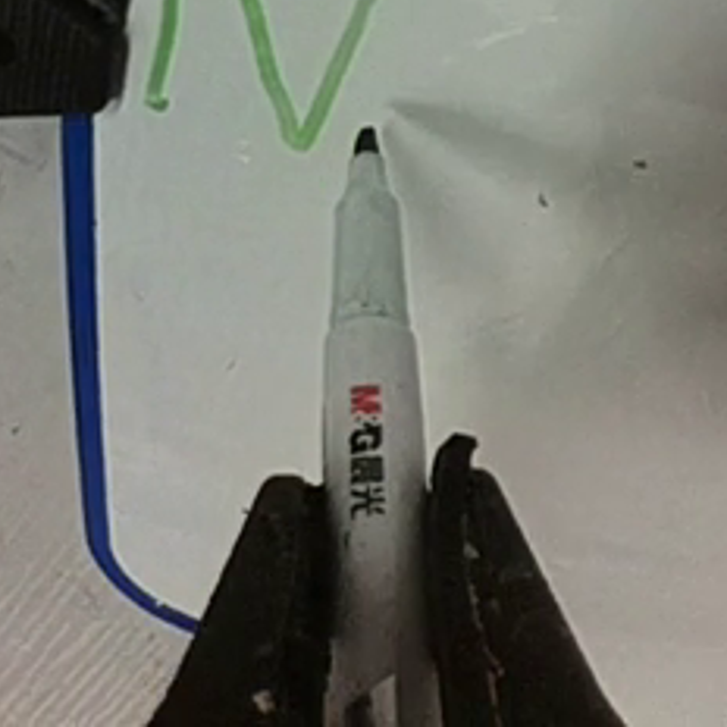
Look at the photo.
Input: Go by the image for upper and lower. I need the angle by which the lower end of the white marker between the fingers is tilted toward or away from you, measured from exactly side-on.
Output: 43 degrees toward
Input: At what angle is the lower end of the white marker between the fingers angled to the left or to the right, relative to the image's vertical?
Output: 2 degrees right
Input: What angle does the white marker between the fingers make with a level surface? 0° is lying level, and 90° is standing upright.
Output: 29 degrees
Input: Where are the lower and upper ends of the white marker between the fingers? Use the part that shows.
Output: <387, 726> and <363, 130>
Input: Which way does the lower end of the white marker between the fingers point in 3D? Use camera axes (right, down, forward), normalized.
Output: [0.02, 0.73, -0.68]
